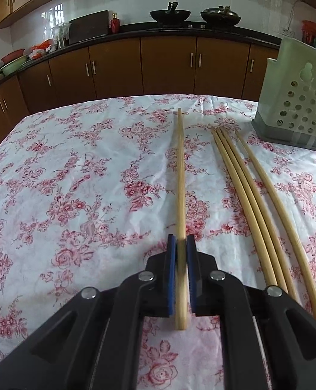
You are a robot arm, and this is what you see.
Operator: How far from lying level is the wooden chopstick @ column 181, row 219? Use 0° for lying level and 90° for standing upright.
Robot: 1 deg
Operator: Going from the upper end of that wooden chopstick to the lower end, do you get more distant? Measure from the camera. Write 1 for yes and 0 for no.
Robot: 0
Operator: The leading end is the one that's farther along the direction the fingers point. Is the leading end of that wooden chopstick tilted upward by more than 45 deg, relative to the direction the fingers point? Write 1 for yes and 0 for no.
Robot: 0
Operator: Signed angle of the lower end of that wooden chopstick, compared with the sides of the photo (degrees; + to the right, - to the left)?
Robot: 0
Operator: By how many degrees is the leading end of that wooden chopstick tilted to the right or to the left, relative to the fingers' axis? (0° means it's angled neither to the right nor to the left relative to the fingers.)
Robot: 0 deg
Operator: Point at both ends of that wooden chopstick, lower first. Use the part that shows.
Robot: column 182, row 329 and column 180, row 108
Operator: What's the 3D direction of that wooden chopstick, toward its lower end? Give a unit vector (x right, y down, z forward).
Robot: (-0.07, 0.77, -0.63)
